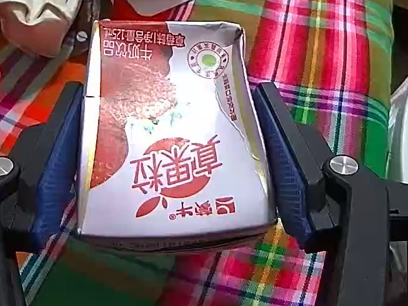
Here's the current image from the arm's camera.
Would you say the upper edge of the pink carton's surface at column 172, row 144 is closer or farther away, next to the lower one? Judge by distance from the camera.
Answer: Farther away.
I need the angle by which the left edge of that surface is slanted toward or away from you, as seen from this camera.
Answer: 2° toward me.
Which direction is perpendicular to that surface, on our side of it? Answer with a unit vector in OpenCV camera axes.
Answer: [0.09, -0.40, -0.91]
